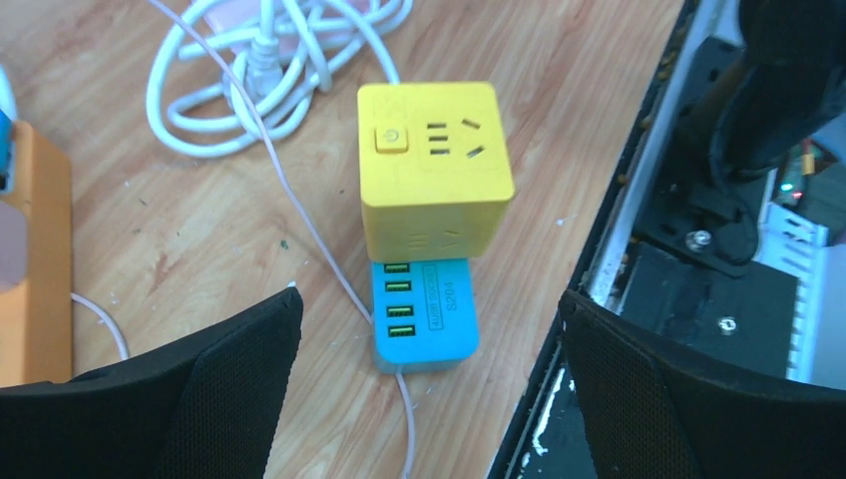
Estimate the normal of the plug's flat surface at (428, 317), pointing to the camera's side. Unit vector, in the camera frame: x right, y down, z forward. [0.11, -0.39, -0.91]
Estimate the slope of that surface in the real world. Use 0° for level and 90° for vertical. 3 deg
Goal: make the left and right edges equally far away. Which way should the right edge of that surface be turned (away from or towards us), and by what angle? Turn it towards us by 7 deg
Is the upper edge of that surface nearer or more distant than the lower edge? More distant
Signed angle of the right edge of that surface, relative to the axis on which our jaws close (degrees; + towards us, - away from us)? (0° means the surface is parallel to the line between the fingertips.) -8
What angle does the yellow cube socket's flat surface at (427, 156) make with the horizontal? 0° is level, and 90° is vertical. 0 deg
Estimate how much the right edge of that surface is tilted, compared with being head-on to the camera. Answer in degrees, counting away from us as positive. 6
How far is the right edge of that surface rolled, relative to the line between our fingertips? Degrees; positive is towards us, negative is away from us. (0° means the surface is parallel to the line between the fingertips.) -5
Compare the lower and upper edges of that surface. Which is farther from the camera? Upper
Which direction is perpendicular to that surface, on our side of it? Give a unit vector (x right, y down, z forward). [0.07, -0.40, -0.92]
